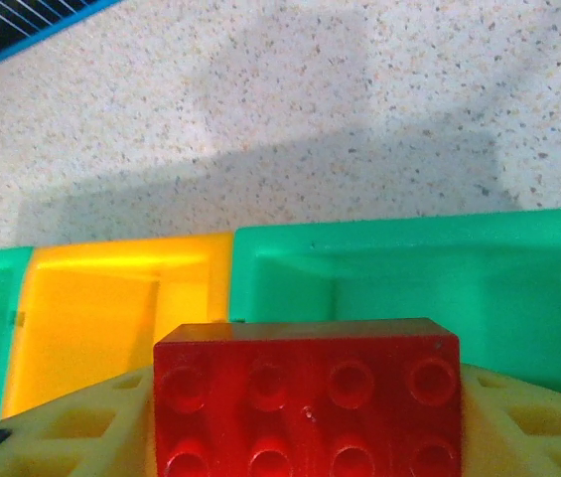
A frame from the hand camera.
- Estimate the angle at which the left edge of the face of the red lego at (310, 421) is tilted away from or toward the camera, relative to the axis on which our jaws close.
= Toward by 1 degree.
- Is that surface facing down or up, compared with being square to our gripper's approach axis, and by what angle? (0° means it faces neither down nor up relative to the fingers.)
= Up by 29 degrees.
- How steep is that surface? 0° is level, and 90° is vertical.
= 26 degrees.
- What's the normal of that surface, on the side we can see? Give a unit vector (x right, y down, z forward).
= (-0.06, -0.06, -1.00)
